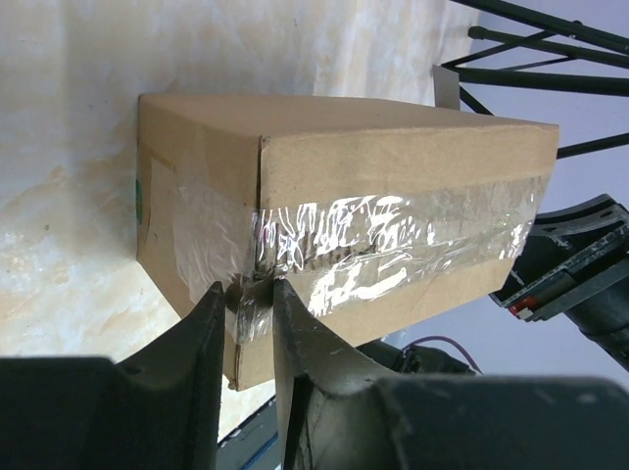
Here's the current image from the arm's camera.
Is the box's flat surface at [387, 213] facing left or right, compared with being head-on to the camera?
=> Right
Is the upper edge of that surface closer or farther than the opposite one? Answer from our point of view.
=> Closer
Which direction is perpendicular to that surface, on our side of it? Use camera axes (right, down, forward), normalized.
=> (0.63, 0.36, -0.69)
